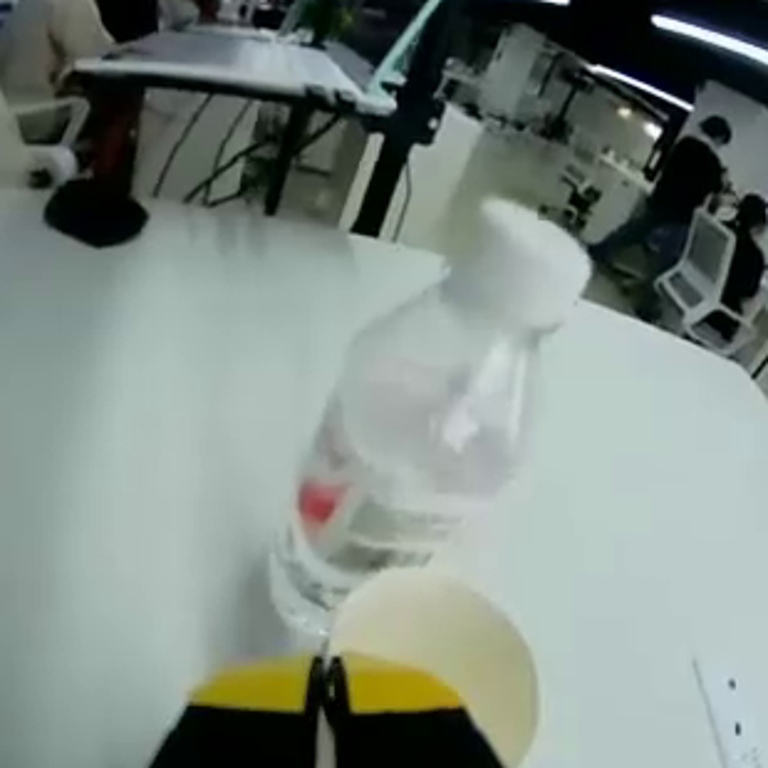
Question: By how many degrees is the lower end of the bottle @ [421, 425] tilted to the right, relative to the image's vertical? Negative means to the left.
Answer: -35

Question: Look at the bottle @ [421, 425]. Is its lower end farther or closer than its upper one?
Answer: Farther.

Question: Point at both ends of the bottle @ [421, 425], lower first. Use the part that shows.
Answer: [280, 619] and [552, 225]

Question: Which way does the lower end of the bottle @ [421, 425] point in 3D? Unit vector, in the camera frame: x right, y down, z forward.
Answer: (-0.47, 0.77, 0.44)

